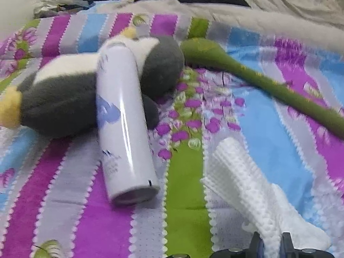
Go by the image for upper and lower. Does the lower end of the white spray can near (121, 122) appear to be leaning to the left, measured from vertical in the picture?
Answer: No
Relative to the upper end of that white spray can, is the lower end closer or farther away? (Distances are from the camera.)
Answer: Closer
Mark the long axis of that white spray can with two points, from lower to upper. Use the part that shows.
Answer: (139, 203) and (114, 39)
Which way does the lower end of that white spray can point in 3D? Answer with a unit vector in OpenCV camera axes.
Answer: (0.25, 0.84, -0.48)
